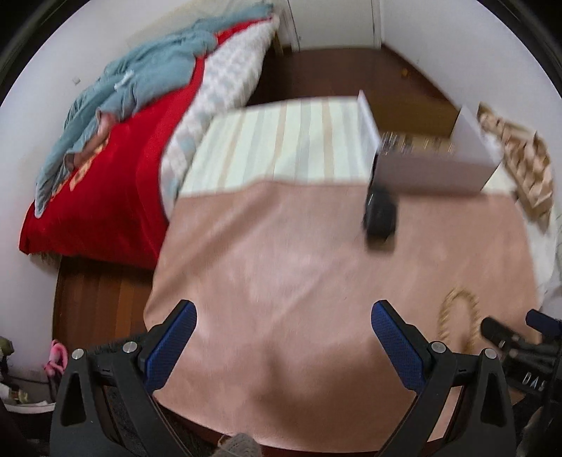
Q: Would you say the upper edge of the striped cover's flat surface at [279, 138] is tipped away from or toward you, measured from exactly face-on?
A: Away
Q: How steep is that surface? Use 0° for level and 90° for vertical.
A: 0°
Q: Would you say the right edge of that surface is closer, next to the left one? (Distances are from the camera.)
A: Yes
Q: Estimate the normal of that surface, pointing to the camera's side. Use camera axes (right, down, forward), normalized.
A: (-0.21, -0.44, -0.87)
